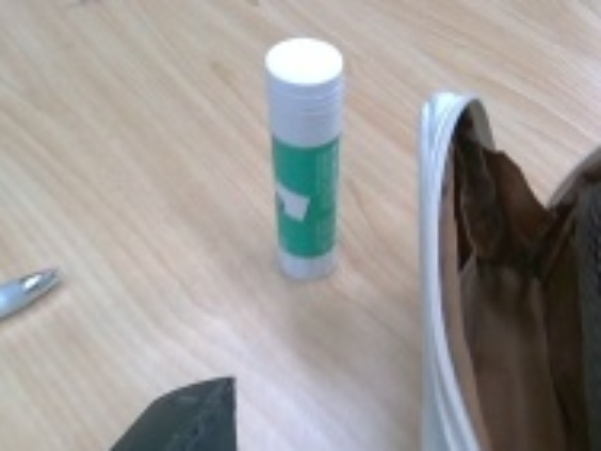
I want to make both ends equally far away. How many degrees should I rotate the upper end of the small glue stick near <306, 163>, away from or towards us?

Turn it 40° away from us.

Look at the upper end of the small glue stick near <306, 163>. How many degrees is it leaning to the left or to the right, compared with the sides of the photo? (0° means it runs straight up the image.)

2° left.

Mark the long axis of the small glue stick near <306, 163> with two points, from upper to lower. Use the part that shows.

<302, 40> and <309, 276>

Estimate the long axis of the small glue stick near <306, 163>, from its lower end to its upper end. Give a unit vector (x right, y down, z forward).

[-0.02, -0.72, -0.69]

